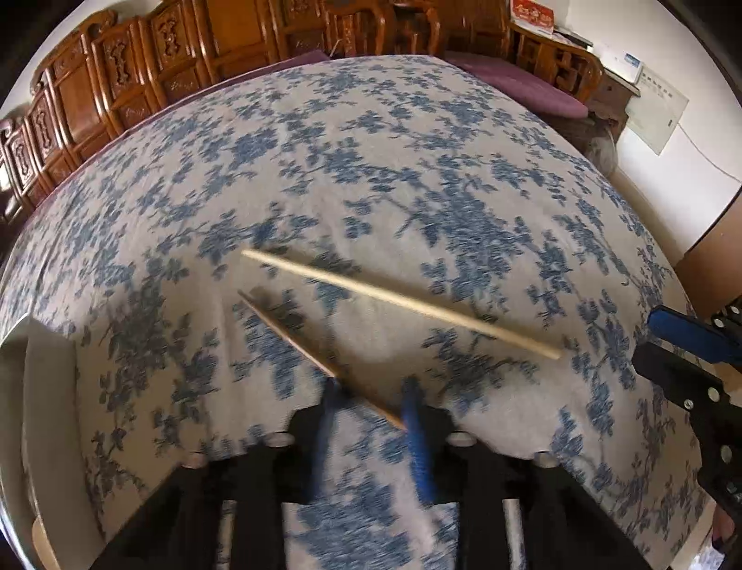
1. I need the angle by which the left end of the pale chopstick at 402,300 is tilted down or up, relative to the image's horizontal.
18° up
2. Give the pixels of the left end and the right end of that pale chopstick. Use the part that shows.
241,251 and 561,355
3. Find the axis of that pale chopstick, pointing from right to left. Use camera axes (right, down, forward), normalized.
(-0.94, -0.29, 0.17)
